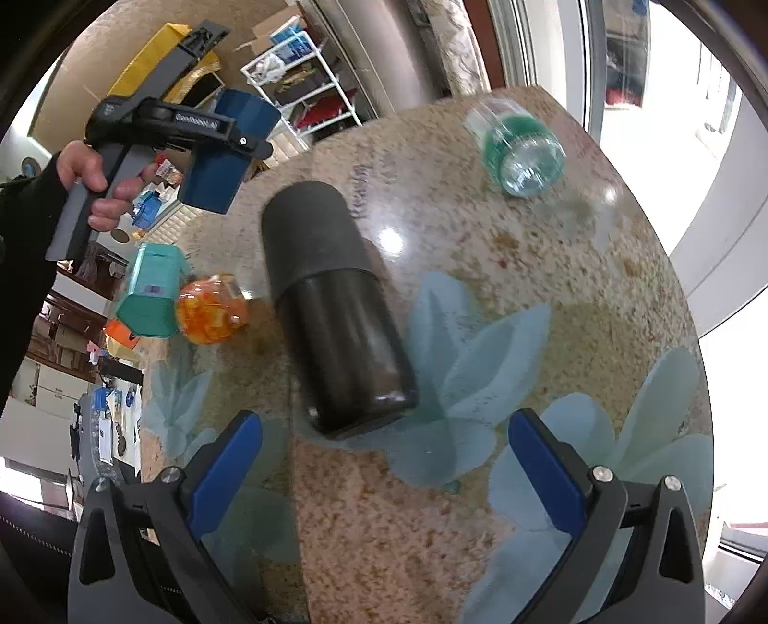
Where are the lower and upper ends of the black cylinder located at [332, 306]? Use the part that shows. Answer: [372, 429] and [298, 183]
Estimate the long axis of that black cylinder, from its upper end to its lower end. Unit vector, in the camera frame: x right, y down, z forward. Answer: [0.33, 0.86, -0.39]
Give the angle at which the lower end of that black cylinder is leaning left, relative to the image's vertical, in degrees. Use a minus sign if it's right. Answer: -17
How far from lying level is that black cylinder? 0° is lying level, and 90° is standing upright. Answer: 6 degrees
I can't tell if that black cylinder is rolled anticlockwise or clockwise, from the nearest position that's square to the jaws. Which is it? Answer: Anticlockwise
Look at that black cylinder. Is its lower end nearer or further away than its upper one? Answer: Nearer
